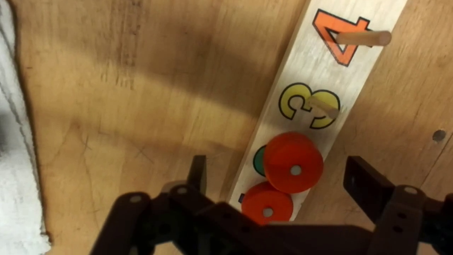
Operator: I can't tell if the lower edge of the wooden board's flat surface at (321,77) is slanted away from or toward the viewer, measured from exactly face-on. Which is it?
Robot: away
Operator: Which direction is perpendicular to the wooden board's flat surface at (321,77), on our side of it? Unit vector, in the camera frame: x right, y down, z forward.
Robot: (0.02, 0.33, -0.95)
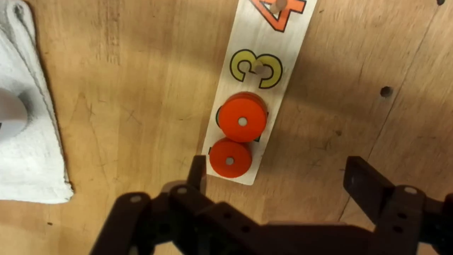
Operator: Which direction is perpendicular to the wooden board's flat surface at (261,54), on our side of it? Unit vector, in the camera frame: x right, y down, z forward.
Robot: (-0.11, 0.35, -0.93)
